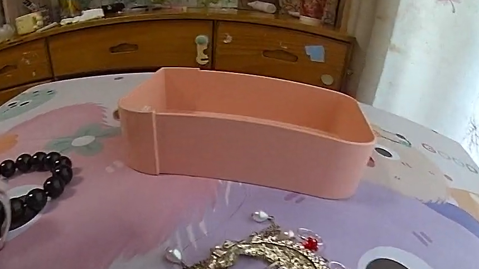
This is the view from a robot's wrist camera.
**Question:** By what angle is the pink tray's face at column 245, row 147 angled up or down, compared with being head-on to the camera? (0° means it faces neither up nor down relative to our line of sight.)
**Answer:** 26° down.

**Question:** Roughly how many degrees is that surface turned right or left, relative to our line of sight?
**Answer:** 7° left.

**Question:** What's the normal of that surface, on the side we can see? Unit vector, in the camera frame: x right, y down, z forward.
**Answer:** x=-0.12, y=0.41, z=-0.91

